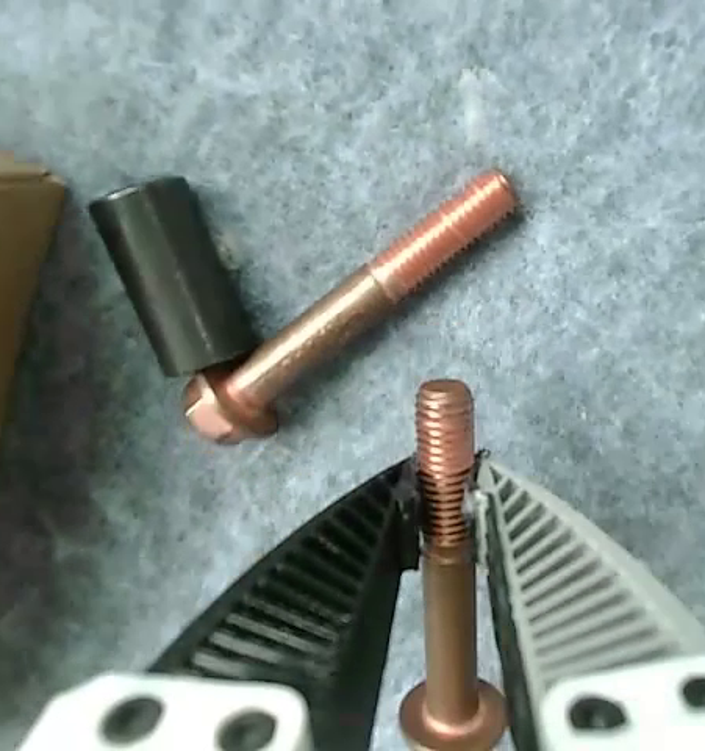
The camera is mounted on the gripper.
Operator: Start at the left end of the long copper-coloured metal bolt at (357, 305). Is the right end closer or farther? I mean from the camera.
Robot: Closer
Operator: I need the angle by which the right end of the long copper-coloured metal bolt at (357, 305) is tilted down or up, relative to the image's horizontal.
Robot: 39 deg up
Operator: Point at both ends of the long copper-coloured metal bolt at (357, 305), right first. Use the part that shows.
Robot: (509, 181) and (200, 432)
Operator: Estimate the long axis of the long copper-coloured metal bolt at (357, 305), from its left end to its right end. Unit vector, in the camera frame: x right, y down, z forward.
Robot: x=0.74, y=-0.60, z=-0.30
